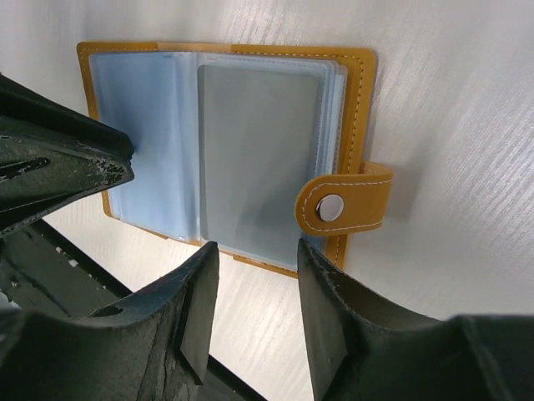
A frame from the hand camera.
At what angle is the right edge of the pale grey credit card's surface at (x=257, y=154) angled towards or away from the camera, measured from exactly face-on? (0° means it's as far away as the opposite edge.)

30° towards.

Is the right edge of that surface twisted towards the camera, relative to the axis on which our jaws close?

Yes.

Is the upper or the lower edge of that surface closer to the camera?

Upper.

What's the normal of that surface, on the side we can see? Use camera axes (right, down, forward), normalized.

x=-0.46, y=0.31, z=-0.83

